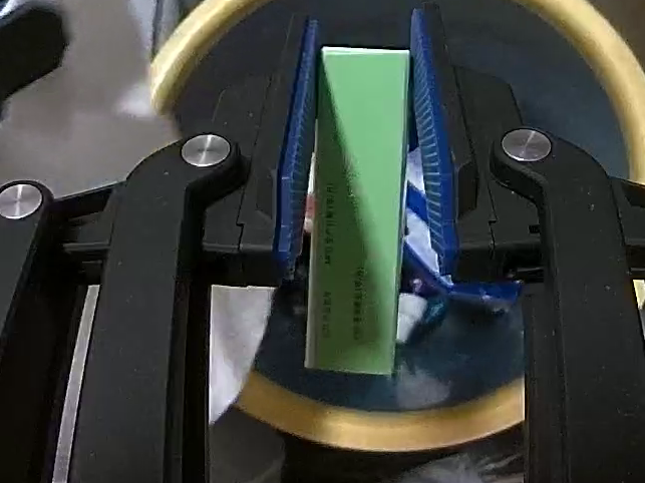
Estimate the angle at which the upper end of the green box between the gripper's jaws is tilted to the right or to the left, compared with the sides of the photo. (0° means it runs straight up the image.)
5 degrees right
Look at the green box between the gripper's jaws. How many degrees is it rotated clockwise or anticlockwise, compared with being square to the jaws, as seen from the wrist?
6 degrees clockwise
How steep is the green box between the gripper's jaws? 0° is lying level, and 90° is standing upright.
20 degrees
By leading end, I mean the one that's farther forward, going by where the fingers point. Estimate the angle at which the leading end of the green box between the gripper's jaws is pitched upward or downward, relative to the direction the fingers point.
56 degrees up
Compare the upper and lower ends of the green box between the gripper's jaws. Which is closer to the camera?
upper
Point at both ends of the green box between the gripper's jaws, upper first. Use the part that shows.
374,49 and 343,372
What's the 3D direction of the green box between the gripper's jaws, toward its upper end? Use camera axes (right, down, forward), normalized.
[0.09, -0.96, -0.26]
